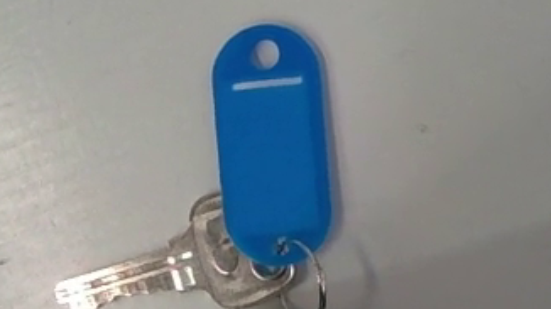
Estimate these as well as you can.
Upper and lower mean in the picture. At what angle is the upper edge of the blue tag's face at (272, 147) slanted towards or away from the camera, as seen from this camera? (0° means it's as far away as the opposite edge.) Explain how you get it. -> Normal (right, down, forward): (-0.14, -0.08, -0.99)
Result: 5° away
